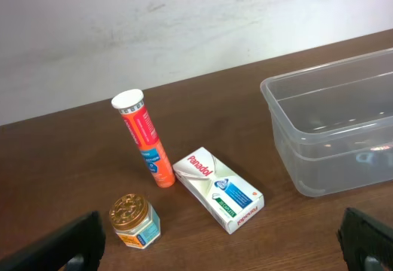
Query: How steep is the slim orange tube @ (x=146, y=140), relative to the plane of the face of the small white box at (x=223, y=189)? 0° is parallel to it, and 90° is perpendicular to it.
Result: 88°
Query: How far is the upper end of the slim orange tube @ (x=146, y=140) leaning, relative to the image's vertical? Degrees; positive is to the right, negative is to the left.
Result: -25
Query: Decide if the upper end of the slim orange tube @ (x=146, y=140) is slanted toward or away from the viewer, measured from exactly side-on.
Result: toward
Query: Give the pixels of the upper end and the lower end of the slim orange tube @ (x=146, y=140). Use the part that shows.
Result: (x=124, y=91) and (x=168, y=186)
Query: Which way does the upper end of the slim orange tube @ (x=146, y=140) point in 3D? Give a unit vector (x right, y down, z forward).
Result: x=-0.21, y=-0.75, z=-0.62
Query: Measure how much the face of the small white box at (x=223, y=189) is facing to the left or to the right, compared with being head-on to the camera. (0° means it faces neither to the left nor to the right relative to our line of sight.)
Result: left by 12°
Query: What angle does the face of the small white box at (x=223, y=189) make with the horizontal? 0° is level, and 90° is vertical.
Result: 1°
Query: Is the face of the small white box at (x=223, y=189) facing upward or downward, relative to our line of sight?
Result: up
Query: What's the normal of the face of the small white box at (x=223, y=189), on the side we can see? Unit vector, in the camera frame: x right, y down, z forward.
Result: x=-0.23, y=-0.77, z=-0.60
